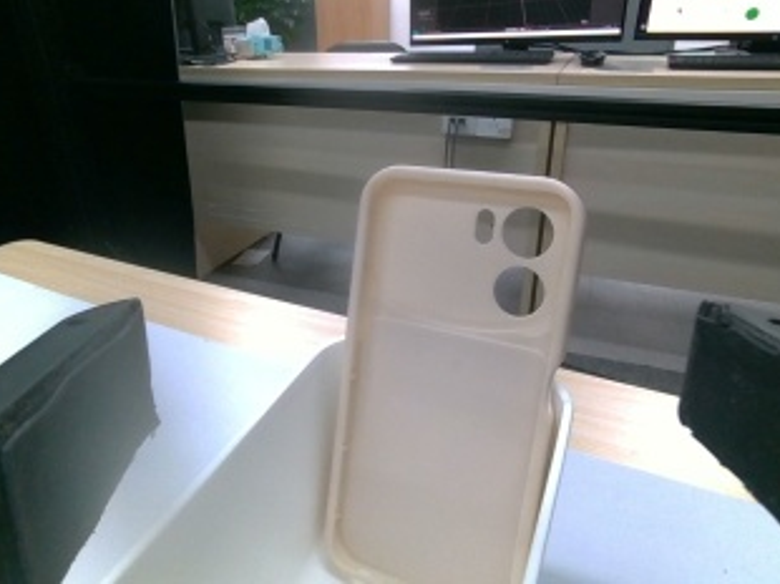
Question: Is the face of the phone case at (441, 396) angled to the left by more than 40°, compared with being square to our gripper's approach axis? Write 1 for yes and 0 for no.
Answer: 0

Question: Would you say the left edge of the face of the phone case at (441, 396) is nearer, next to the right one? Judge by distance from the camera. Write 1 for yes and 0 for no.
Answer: 0

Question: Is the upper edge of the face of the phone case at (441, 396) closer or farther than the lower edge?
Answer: Closer.

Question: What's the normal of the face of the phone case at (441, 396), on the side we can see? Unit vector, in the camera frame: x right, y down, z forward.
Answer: x=-0.35, y=0.12, z=-0.93

